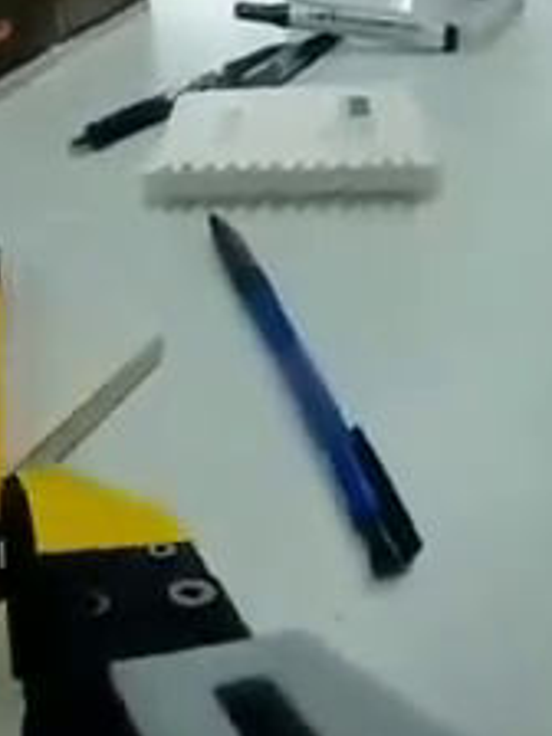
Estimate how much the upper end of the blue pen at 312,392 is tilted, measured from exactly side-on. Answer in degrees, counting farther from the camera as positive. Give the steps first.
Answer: Ends: upper 209,217; lower 404,570
Axis, lower to upper (right, down, forward): x=-0.38, y=-0.67, z=0.64
Result: 40
